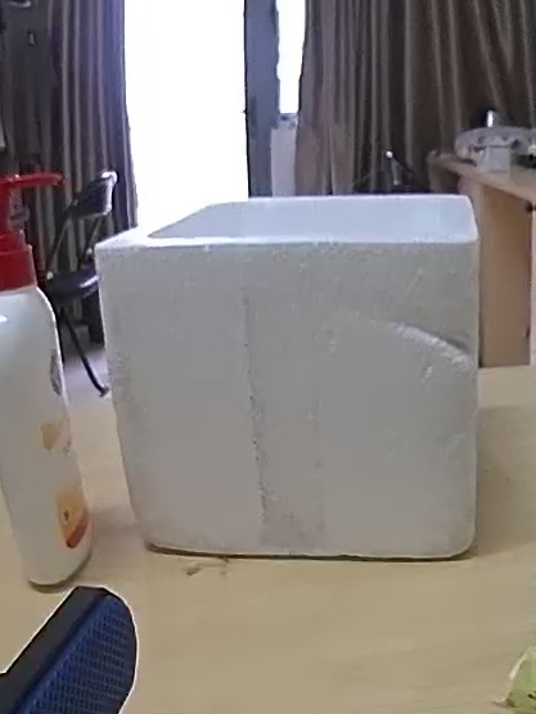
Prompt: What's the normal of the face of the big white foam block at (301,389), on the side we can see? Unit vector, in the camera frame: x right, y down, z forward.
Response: x=-0.20, y=0.32, z=-0.93

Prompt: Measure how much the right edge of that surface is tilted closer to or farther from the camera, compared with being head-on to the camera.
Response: Closer to the camera by 10 deg.

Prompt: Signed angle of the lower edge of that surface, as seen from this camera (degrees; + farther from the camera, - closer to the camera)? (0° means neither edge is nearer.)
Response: 21

